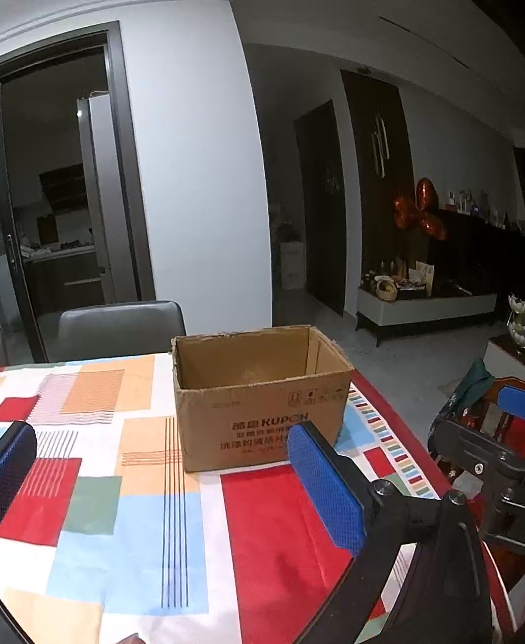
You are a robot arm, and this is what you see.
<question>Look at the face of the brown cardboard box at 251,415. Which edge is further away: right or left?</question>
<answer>Right</answer>
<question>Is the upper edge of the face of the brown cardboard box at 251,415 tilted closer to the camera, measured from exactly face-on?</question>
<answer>Yes</answer>
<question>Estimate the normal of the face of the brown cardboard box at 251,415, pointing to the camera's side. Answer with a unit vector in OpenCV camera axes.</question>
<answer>x=0.26, y=0.39, z=-0.88</answer>
